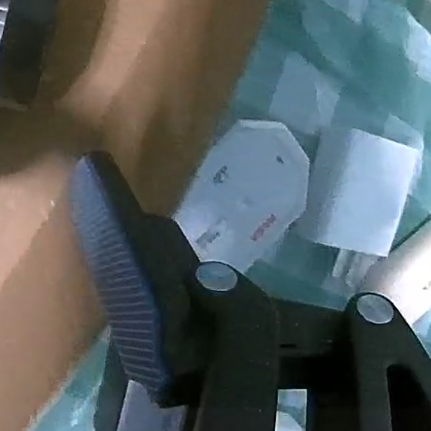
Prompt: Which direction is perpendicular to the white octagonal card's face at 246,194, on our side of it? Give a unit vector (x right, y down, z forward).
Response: [0.39, 0.21, -0.90]

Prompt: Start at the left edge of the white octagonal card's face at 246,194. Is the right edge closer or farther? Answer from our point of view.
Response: farther

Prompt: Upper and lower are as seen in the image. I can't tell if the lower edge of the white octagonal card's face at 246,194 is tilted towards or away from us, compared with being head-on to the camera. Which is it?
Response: away

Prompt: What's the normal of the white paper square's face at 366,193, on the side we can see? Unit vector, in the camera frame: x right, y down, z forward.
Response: [0.36, 0.24, -0.90]

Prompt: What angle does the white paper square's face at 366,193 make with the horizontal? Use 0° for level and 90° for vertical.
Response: 2°

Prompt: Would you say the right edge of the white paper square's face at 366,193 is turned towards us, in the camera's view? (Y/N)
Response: N

